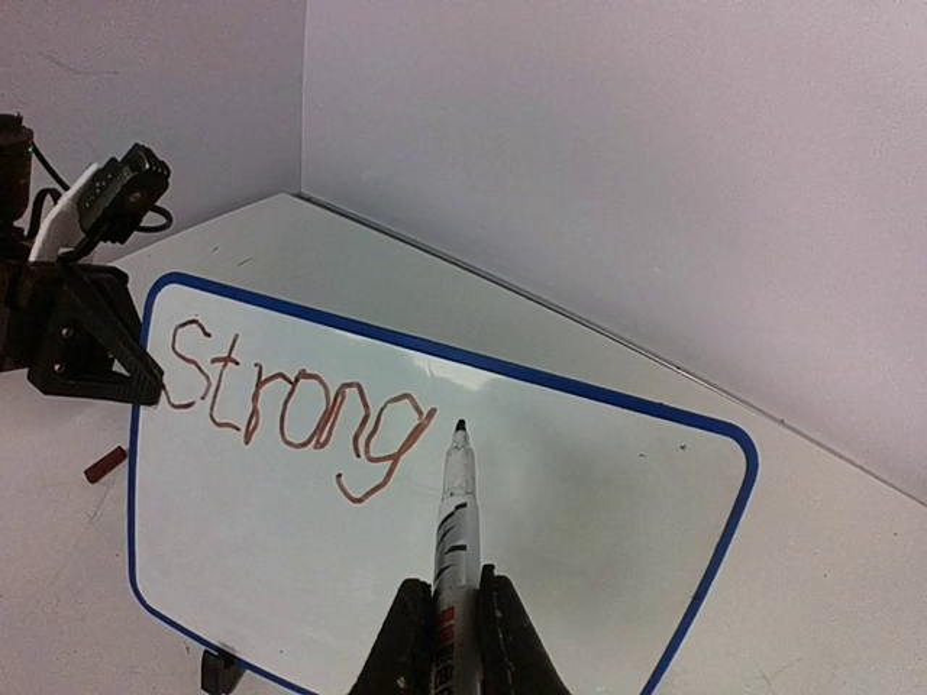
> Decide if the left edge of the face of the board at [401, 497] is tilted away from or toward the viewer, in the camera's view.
away from the viewer
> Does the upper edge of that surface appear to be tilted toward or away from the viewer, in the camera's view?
toward the viewer
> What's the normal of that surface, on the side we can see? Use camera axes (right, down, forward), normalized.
x=-0.14, y=0.09, z=-0.99
